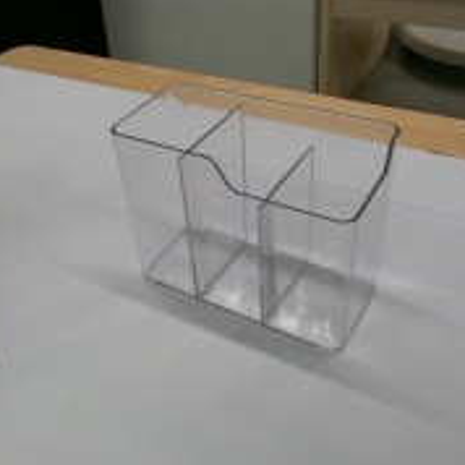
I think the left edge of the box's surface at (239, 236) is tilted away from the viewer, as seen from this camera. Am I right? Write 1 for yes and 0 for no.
1

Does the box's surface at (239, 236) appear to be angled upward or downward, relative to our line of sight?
down

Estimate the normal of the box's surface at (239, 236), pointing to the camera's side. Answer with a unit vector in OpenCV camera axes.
[-0.50, 0.58, -0.64]

